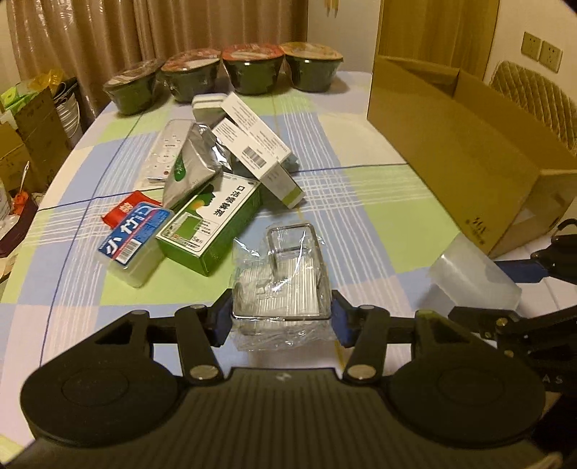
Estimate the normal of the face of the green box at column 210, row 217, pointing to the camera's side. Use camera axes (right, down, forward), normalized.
[0.02, -0.67, -0.74]
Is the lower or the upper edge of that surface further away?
Upper
